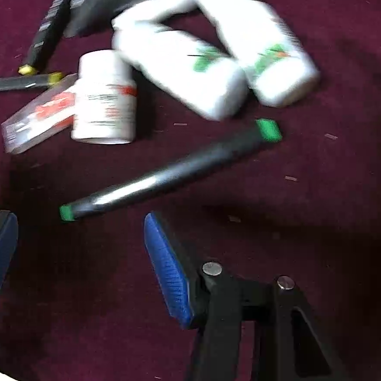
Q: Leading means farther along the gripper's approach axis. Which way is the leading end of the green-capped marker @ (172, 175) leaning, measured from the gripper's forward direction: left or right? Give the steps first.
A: Ends: left (60, 217); right (280, 126)
Axis, right to left (right, down, forward): x=-0.92, y=0.34, z=0.22
Fingers: x=-0.38, y=-0.39, z=0.84
Result: left
